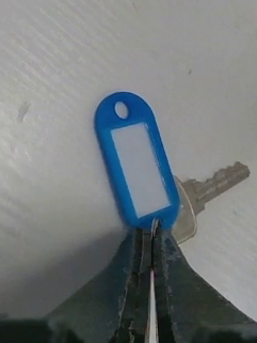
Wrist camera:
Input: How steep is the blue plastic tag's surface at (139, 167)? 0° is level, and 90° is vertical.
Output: 2 deg
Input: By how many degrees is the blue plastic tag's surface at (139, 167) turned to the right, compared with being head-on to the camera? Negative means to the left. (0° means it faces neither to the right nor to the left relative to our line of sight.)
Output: 32
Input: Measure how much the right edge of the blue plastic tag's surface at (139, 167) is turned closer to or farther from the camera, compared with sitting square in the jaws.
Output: farther by 34 deg
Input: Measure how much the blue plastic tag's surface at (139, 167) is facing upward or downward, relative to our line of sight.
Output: up by 10 deg
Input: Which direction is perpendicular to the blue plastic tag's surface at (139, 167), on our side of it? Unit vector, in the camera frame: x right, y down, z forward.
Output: x=0.50, y=-0.14, z=-0.86
